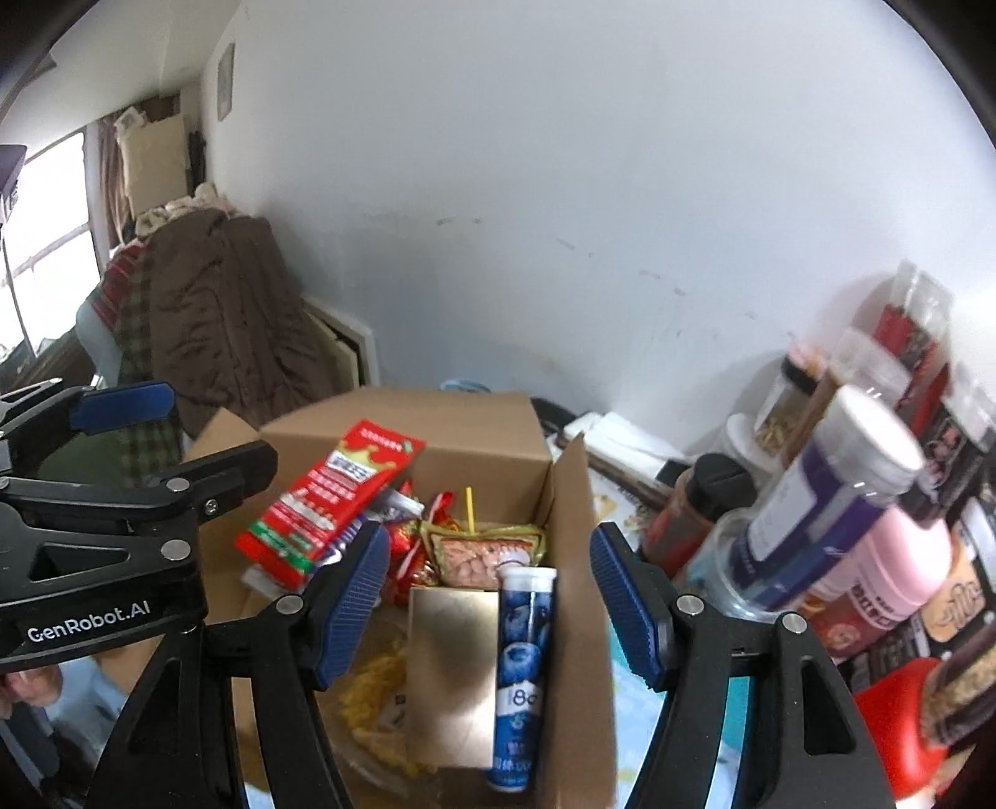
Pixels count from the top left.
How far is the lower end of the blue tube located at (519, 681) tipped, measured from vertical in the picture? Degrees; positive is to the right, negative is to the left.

-4

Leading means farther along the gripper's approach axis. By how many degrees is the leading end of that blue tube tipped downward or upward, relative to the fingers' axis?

up by 45 deg

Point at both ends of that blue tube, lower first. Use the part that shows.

(509, 793) and (526, 566)

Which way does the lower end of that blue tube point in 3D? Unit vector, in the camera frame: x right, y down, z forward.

x=-0.06, y=0.84, z=-0.55

